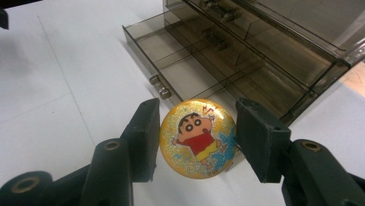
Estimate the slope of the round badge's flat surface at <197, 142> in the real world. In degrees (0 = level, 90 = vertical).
23 degrees
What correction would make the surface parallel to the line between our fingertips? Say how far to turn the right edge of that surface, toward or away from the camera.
turn it 3 degrees away from the camera
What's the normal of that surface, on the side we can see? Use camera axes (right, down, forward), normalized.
x=-0.04, y=-0.18, z=-0.98
